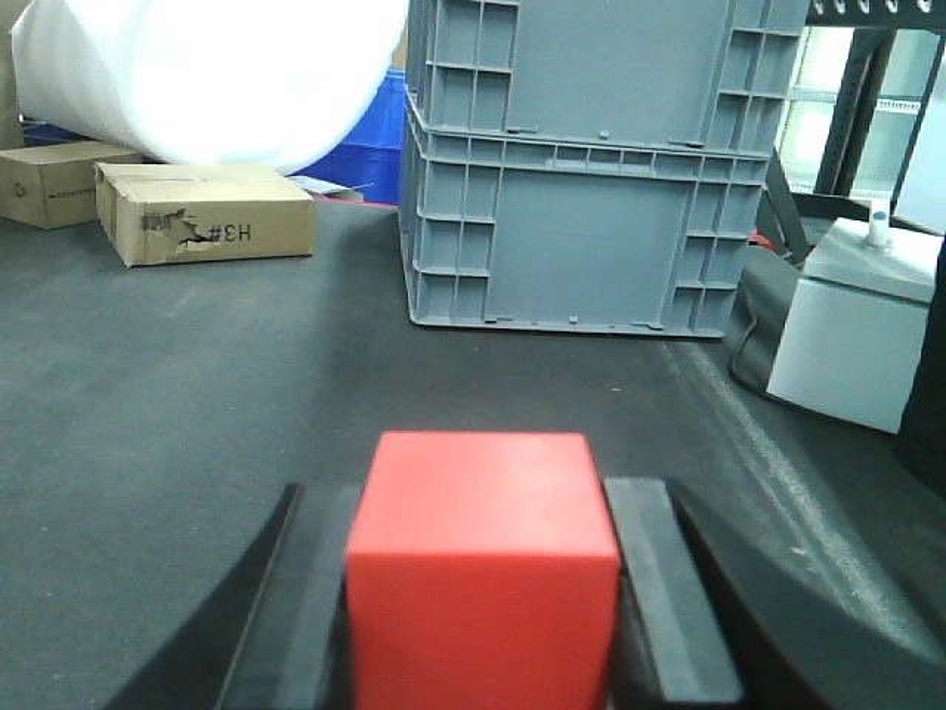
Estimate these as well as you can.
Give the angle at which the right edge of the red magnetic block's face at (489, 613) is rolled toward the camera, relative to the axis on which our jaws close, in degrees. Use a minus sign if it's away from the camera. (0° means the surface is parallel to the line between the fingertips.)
1
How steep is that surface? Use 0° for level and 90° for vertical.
83°
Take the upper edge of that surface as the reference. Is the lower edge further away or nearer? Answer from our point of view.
further away
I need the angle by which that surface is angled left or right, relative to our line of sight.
right by 1°
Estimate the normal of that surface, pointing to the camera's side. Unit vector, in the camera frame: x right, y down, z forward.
x=-0.01, y=0.31, z=-0.95
